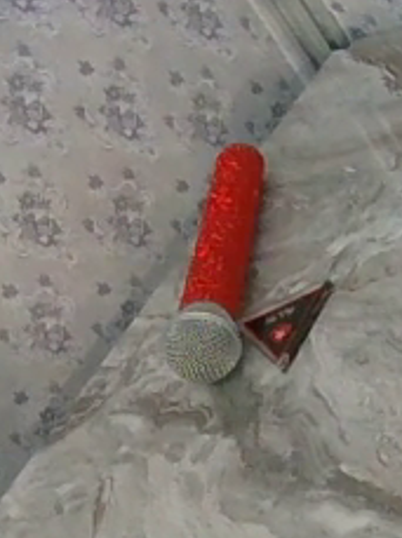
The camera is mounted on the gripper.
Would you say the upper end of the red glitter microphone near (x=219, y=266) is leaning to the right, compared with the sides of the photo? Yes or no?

yes

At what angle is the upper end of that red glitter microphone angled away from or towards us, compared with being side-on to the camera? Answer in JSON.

{"direction": "away", "degrees": 51}

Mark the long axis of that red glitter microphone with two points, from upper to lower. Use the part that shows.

(x=245, y=144) and (x=194, y=381)

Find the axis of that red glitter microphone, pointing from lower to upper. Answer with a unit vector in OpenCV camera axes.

x=0.14, y=-0.63, z=0.76

